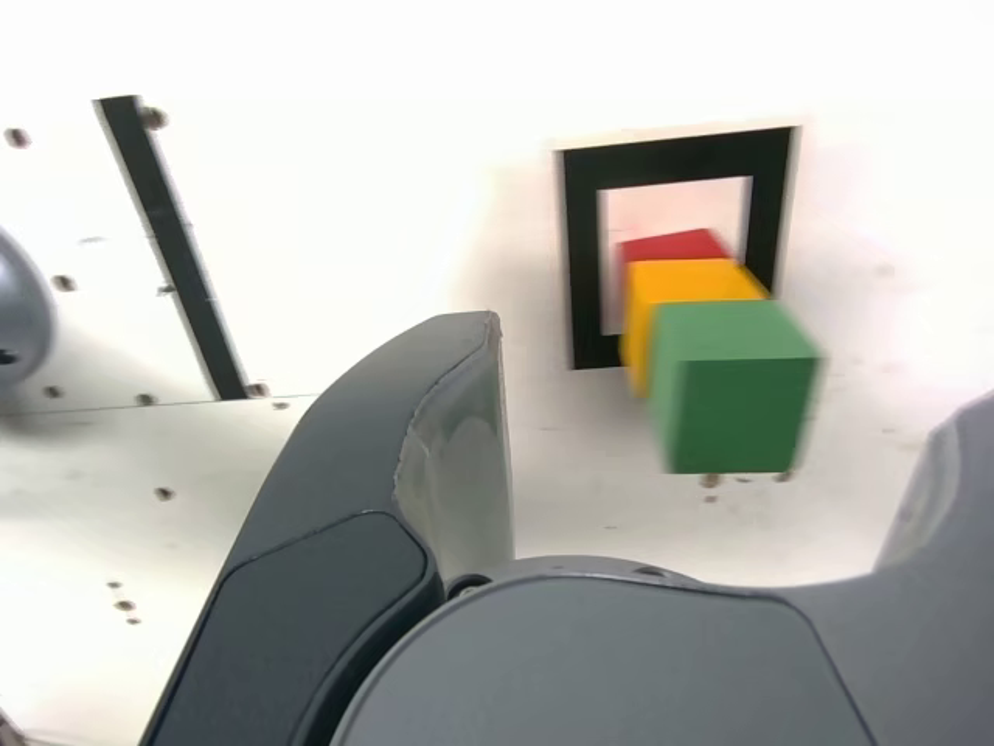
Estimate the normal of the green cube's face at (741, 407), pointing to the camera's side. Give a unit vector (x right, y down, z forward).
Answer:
[-0.06, 0.48, -0.88]
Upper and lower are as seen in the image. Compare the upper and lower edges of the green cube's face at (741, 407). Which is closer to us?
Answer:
upper
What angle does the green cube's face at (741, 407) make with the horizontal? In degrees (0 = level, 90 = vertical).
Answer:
2 degrees
